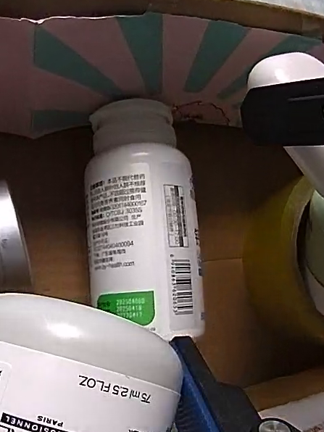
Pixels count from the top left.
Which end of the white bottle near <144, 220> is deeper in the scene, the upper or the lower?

The upper end

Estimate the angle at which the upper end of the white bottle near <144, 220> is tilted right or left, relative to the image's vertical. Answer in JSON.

{"direction": "left", "degrees": 5}

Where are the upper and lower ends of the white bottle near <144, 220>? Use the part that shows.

<131, 98> and <152, 342>

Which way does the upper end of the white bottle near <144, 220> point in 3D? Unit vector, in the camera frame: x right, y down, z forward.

x=-0.09, y=-0.97, z=0.24

